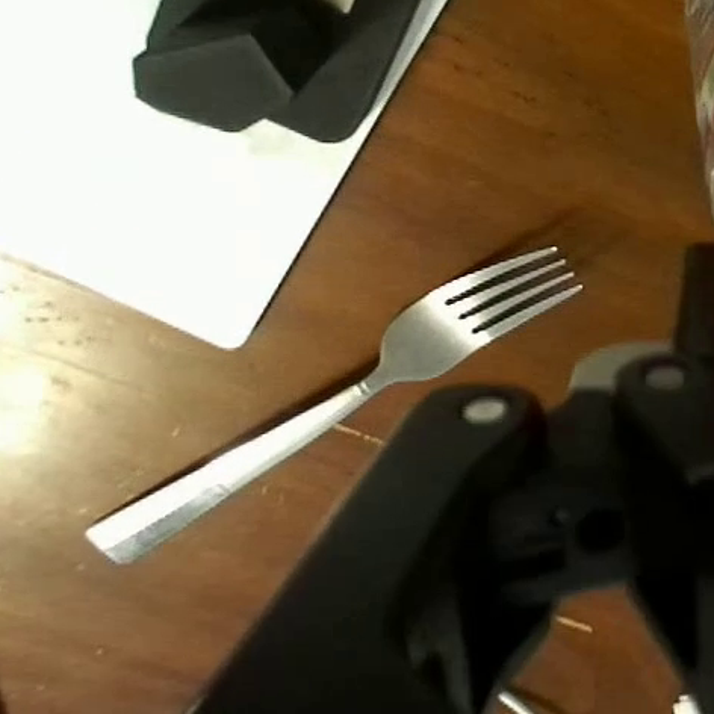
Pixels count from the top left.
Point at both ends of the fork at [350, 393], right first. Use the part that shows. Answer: [561, 255] and [100, 557]
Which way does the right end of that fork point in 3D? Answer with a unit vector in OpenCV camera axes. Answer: x=0.73, y=-0.49, z=-0.48
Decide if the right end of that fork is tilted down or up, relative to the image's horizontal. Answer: Up
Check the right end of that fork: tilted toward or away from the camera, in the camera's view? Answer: Toward
